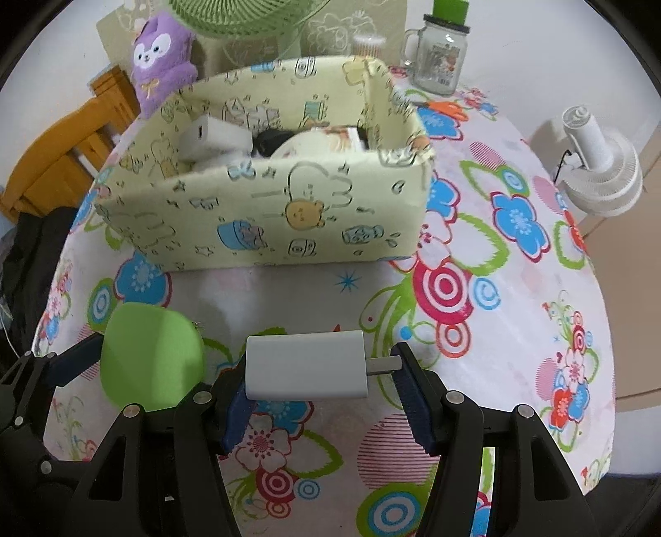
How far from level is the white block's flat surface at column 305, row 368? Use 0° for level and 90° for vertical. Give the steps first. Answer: Normal (right, down, forward): [-0.05, -0.43, -0.90]
Up: [-0.02, -0.43, -0.90]
Result: 1°
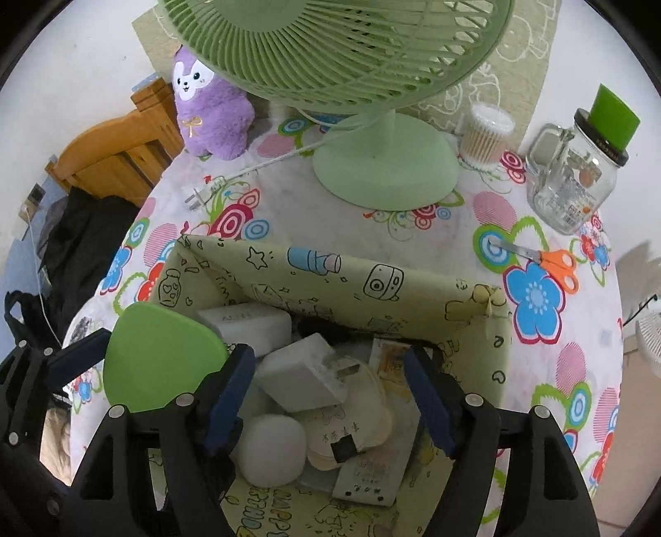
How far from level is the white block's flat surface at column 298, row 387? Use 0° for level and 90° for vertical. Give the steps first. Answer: Normal (right, down, forward): [-0.19, 0.30, -0.93]
Up: [-0.12, -0.43, -0.89]
Result: 43°
